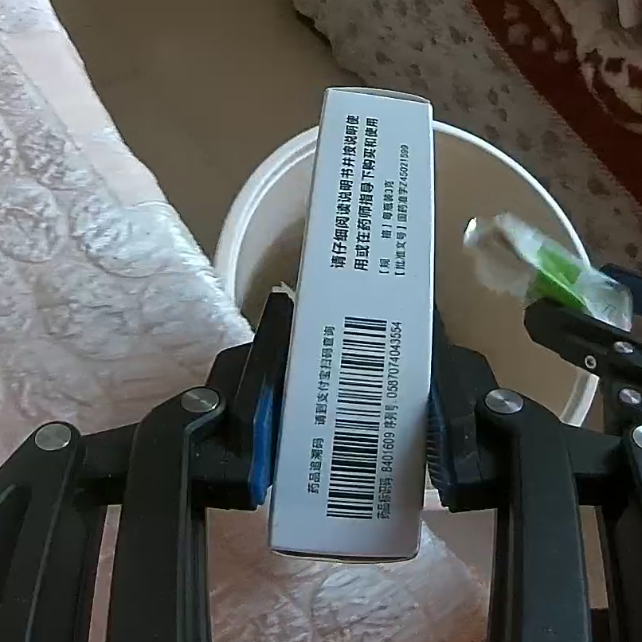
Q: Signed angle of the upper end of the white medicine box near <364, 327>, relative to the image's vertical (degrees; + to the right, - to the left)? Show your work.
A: Ends: upper <378, 89>; lower <346, 561>
Result: 4
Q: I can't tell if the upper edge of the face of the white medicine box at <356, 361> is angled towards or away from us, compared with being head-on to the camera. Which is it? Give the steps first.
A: Normal (right, down, forward): x=0.07, y=-0.24, z=-0.97
Result: away from us
